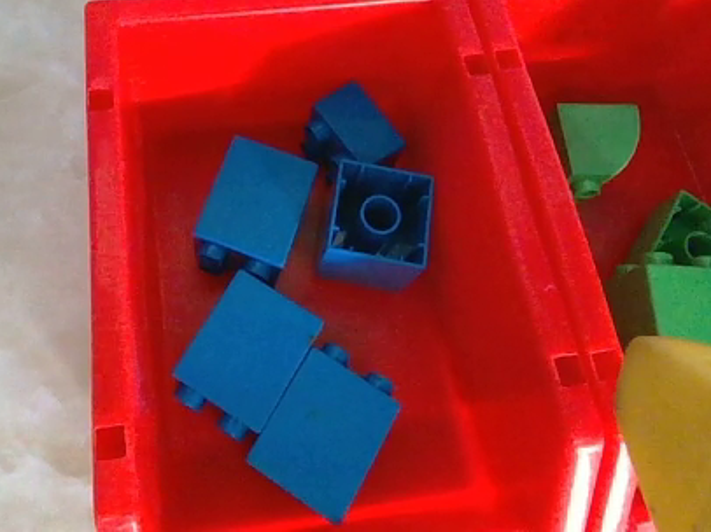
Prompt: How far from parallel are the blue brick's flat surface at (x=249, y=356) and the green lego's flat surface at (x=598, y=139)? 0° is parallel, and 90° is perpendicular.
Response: 1 degree

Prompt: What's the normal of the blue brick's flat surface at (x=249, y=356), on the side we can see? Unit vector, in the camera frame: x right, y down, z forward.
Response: x=0.17, y=-0.22, z=-0.96

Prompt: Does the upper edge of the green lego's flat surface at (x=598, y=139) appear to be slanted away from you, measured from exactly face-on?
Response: yep

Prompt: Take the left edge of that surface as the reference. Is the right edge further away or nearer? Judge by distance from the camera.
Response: further away

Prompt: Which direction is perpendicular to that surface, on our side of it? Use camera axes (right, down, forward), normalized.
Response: x=0.16, y=-0.24, z=-0.96

